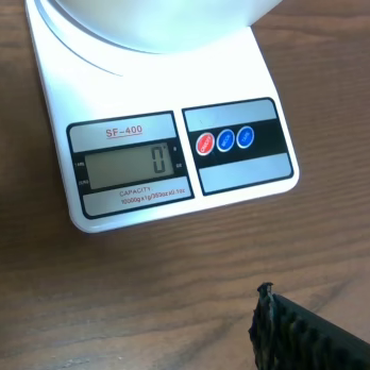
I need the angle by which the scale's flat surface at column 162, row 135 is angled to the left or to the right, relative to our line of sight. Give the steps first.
Normal (right, down, forward): x=0.43, y=-0.20, z=-0.88
Result: 23° right
